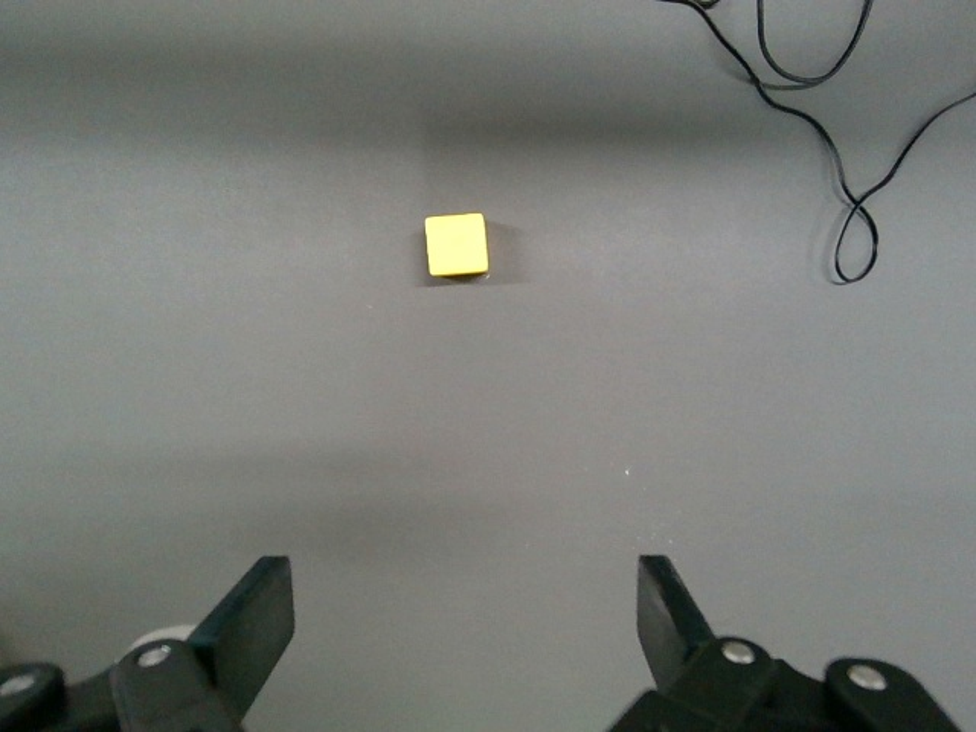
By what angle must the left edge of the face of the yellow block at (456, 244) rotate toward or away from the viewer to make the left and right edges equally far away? turn it 1 deg away from the viewer
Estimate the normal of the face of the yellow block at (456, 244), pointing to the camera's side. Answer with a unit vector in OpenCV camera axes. [0.06, 0.10, -0.99]
